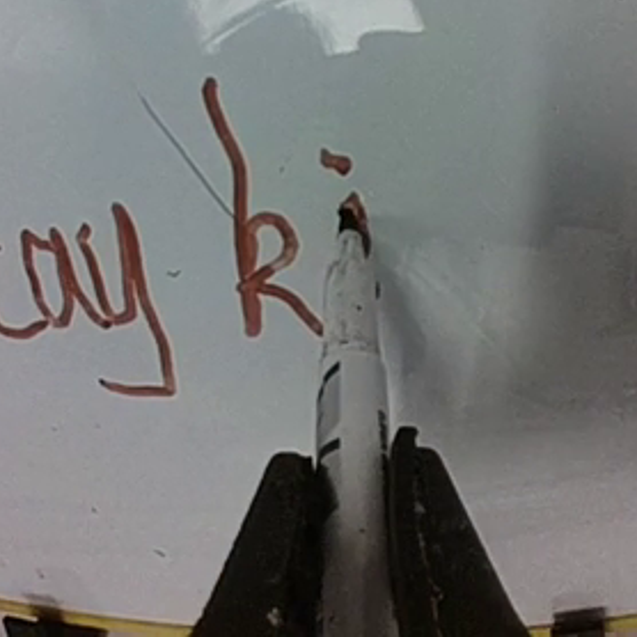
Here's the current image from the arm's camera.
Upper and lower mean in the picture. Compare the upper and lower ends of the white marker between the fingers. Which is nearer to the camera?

Lower.

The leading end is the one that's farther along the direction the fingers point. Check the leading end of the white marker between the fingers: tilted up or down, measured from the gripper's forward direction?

Down.

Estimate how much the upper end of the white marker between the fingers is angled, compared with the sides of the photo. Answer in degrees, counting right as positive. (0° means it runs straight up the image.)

-2

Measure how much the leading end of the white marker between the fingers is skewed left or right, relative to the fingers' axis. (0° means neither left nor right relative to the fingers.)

Left by 1°.

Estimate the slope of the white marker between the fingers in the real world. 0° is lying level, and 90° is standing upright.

33°.

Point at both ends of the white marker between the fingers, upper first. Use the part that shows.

(348,195) and (360,636)

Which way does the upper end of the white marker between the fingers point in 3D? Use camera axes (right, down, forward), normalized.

[0.03, -0.52, 0.85]

